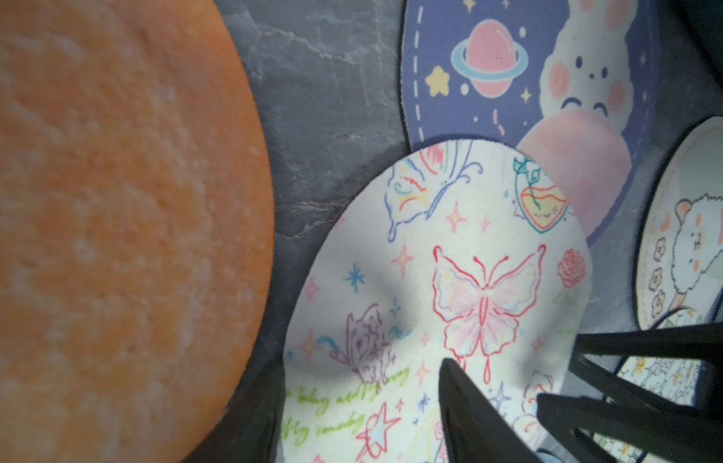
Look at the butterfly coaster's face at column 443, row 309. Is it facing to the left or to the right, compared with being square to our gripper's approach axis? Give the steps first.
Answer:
Normal (right, down, forward): [0.40, 0.18, -0.90]
Fingers: [-0.03, -0.46, 0.89]
Result: to the right
